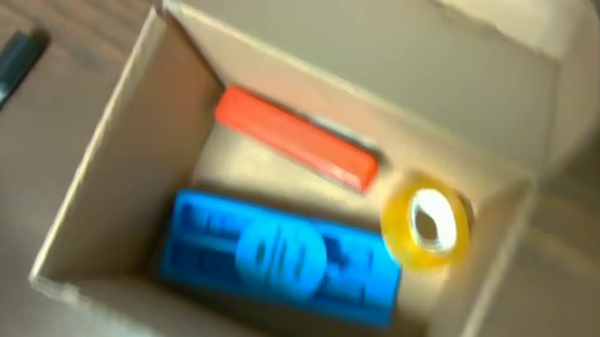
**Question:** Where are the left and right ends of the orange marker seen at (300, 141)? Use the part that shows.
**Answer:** (220, 100) and (373, 178)

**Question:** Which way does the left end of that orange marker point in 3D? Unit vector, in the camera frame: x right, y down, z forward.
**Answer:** [-0.85, -0.43, 0.32]

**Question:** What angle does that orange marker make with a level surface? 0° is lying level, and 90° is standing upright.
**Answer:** 7 degrees

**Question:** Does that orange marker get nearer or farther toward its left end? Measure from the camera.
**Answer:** farther

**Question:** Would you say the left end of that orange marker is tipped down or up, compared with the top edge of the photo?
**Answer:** up

